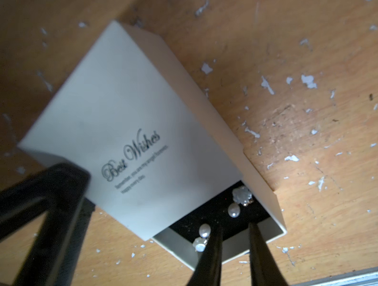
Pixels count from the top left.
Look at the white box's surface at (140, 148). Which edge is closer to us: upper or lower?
upper

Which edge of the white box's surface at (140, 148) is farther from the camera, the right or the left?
left

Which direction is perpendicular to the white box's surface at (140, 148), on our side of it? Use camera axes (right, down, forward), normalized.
x=-0.22, y=0.41, z=-0.88

